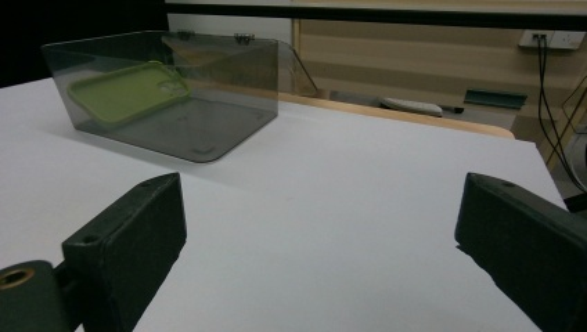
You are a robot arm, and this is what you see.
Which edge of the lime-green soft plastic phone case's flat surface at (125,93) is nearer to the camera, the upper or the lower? The upper edge
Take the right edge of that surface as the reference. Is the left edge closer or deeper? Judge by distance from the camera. Deeper
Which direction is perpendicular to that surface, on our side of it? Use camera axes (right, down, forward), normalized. (-0.42, 0.47, -0.77)
